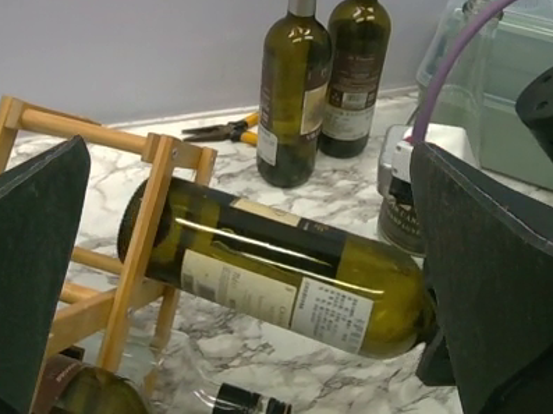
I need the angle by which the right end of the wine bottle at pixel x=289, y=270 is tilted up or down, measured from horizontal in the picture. down by 21 deg
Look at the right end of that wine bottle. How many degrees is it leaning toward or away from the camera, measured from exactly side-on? toward by 6 deg
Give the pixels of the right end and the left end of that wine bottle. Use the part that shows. x=432, y=326 and x=155, y=218
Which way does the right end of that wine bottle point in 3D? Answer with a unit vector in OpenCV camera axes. [0.93, 0.33, -0.15]
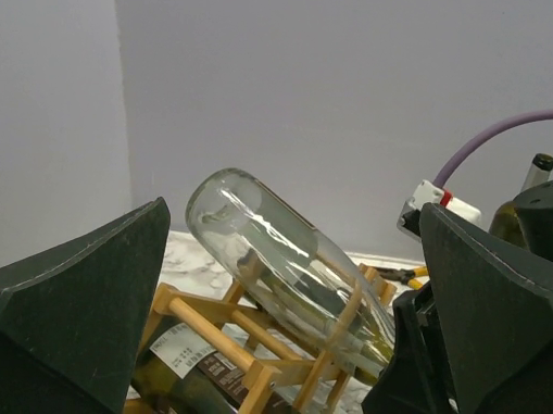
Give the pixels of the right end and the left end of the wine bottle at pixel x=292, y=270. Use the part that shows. x=388, y=364 and x=204, y=182
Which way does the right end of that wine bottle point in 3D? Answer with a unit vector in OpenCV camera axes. [0.70, 0.67, -0.23]
